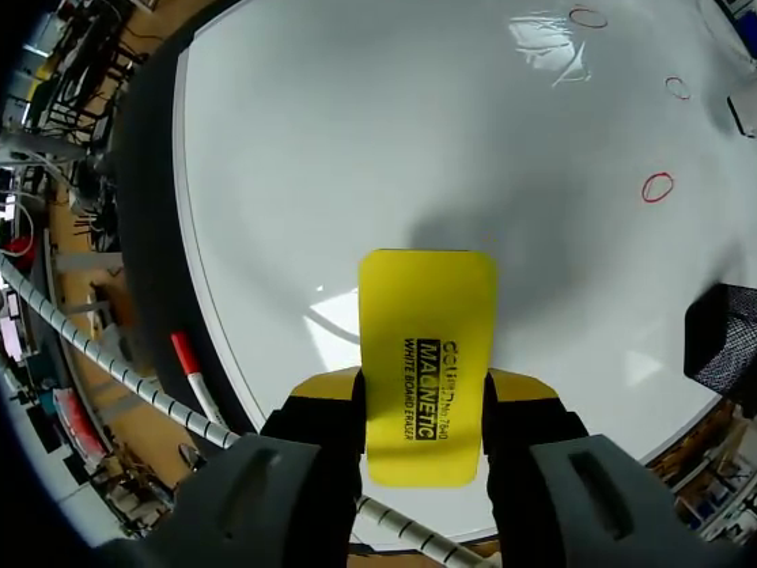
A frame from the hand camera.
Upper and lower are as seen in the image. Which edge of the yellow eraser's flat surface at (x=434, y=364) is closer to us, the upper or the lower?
the upper edge
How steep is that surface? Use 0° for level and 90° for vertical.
5 deg
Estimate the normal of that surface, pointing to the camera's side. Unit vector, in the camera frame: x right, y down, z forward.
(-0.14, 0.07, -0.99)
